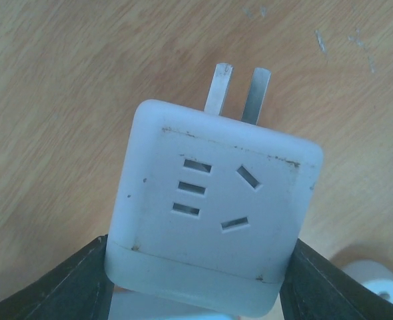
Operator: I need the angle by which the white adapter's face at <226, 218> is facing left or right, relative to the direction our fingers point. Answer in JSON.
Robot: {"direction": "left", "degrees": 1}
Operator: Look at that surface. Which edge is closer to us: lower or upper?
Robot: upper
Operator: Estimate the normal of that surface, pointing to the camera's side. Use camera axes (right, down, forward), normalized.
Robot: x=-0.02, y=0.10, z=-0.99
